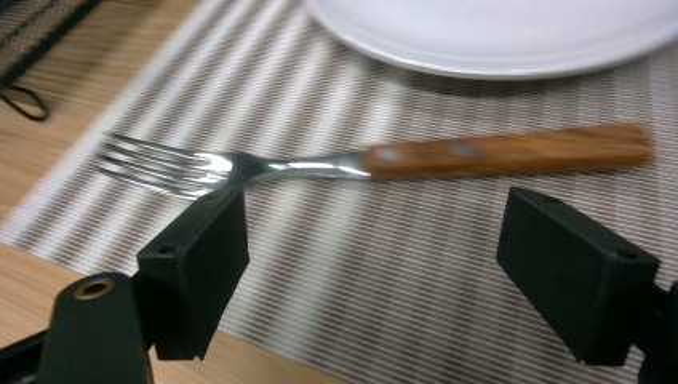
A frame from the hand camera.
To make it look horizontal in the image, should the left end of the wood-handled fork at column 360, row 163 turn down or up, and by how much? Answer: turn it up by 4°
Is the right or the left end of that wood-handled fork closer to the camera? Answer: right
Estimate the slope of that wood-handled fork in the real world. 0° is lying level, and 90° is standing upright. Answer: 3°
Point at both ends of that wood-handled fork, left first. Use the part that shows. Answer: column 99, row 180 and column 652, row 145
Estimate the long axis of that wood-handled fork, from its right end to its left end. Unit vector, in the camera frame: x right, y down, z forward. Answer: [-0.98, 0.05, 0.21]
